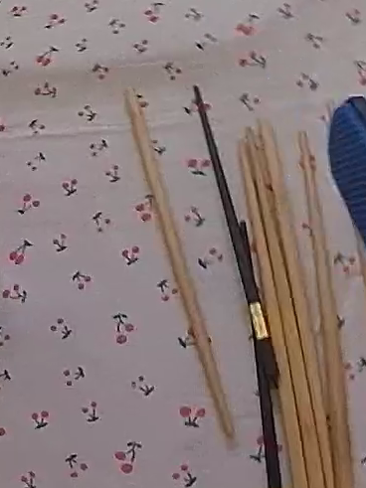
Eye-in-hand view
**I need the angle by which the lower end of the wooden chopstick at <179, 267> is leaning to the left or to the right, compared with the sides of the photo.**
17° right.

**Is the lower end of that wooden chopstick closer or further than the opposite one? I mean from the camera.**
Closer.

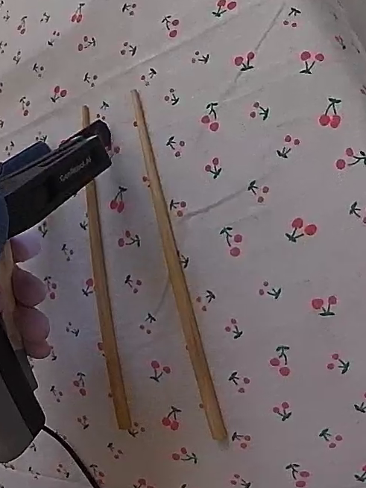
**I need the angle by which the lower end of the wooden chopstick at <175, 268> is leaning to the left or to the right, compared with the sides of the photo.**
14° right.

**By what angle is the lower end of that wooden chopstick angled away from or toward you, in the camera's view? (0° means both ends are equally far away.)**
6° toward.

